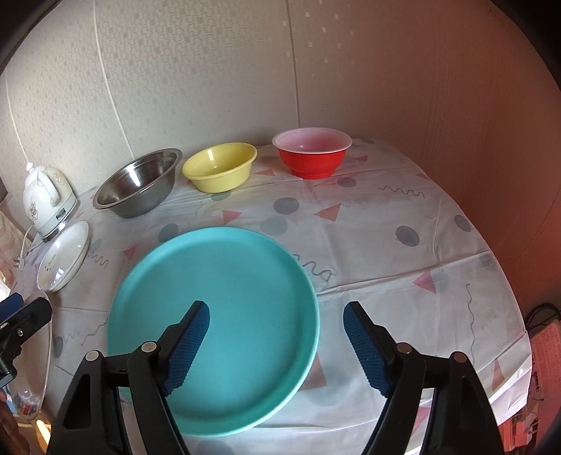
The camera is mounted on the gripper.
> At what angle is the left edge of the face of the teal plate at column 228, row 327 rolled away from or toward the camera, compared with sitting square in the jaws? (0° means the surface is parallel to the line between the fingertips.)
away by 6 degrees
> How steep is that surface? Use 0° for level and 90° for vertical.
1 degree
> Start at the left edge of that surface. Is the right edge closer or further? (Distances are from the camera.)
closer
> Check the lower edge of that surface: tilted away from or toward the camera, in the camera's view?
toward
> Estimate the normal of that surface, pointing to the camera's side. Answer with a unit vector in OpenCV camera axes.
[-0.08, -0.71, -0.70]
